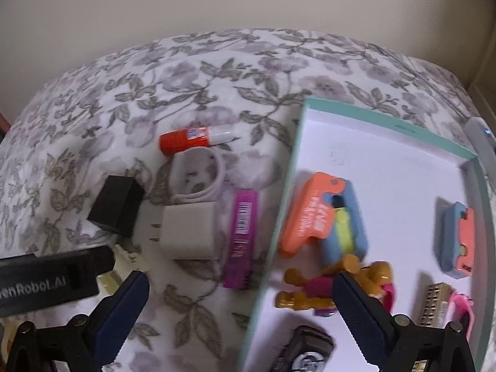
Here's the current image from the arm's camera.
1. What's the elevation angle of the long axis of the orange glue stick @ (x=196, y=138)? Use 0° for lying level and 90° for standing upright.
5°
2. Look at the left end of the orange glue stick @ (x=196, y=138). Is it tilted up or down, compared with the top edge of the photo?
down
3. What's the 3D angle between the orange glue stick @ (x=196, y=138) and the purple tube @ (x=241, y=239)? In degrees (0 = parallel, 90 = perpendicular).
73°
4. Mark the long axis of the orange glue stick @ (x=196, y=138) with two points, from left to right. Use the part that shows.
(x=158, y=145) and (x=235, y=131)
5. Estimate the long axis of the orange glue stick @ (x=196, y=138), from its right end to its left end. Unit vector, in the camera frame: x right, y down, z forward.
[-0.99, 0.15, -0.08]
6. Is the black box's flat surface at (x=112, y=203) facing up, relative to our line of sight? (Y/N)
Y
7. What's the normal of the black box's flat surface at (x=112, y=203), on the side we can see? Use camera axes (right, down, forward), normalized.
[-0.06, -0.55, -0.83]
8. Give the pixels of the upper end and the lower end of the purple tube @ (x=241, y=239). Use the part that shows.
(x=248, y=189) and (x=234, y=289)
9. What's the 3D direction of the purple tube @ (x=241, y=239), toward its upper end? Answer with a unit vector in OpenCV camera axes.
[0.12, -0.87, 0.48]
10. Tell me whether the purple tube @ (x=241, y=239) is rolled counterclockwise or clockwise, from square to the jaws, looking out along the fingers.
clockwise
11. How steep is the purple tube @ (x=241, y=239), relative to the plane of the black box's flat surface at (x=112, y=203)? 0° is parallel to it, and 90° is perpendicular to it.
4°
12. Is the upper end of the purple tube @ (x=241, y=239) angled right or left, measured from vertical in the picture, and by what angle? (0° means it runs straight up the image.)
right by 8°
